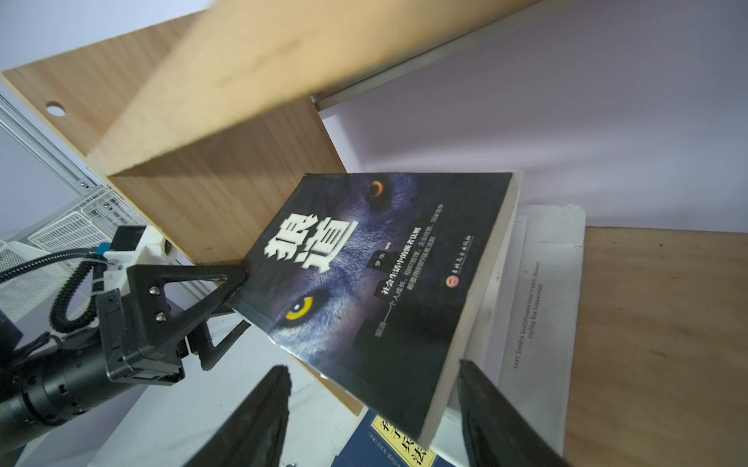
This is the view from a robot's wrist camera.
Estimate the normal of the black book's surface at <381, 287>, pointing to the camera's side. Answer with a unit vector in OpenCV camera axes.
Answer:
x=-0.43, y=-0.57, z=-0.70
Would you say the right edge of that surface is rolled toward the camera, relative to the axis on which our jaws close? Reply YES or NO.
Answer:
YES
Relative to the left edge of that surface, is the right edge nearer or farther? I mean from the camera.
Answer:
Nearer
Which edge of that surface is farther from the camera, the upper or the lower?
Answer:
The upper edge
